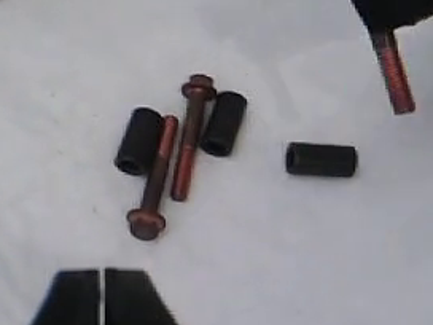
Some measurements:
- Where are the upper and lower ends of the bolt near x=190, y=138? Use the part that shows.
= x=202, y=75 and x=178, y=201
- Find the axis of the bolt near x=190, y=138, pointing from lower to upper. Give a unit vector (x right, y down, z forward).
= (0.15, -0.87, 0.47)
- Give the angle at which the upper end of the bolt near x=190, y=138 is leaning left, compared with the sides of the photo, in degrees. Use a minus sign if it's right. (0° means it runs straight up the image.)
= -11
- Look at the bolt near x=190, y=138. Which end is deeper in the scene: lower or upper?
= Upper
